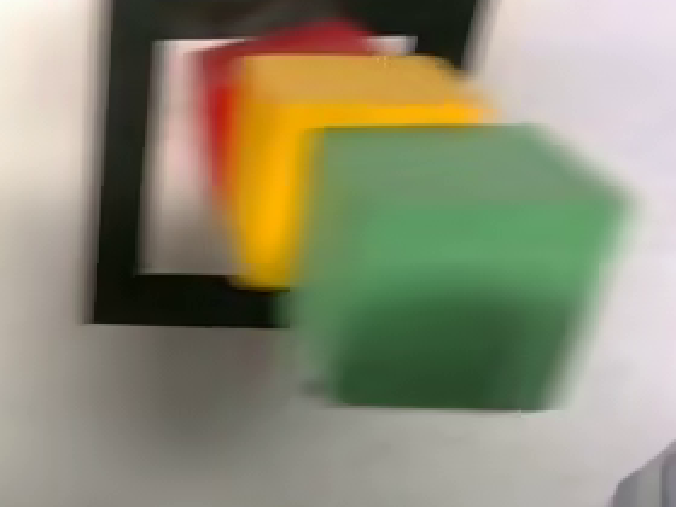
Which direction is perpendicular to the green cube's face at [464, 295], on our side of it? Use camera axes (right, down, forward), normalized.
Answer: x=0.22, y=0.40, z=-0.89
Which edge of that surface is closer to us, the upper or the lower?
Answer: upper
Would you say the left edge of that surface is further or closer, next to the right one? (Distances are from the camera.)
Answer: closer
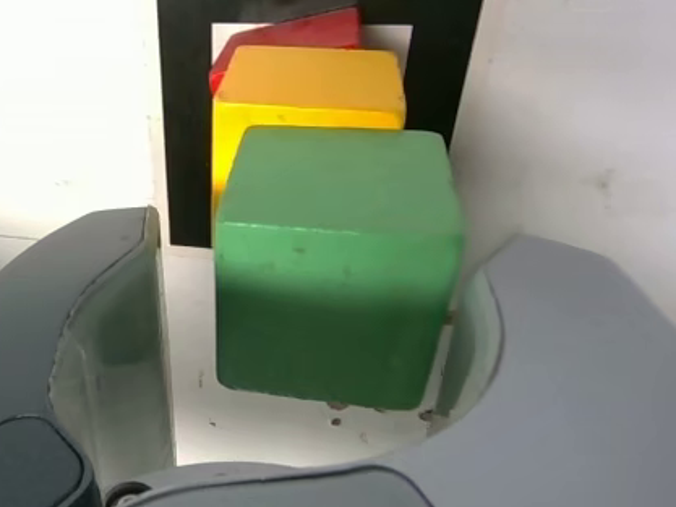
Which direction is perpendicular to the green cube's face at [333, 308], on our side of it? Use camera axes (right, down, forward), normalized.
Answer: x=-0.04, y=0.49, z=-0.87
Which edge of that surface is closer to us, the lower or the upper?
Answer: upper
